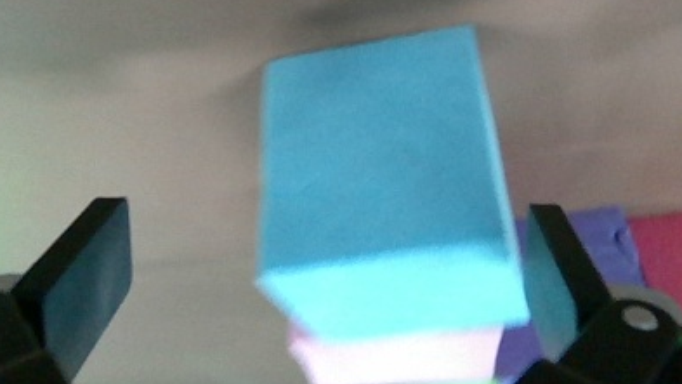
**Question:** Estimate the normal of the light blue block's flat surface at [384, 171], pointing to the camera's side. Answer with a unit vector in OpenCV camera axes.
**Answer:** (-0.21, -0.44, -0.87)

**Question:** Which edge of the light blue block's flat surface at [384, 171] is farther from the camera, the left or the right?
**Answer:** Left.

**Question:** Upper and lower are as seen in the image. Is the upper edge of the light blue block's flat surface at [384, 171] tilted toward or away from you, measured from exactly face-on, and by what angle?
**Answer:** Away by 28°.

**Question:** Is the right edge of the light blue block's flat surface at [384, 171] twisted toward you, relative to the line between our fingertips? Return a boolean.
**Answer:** True

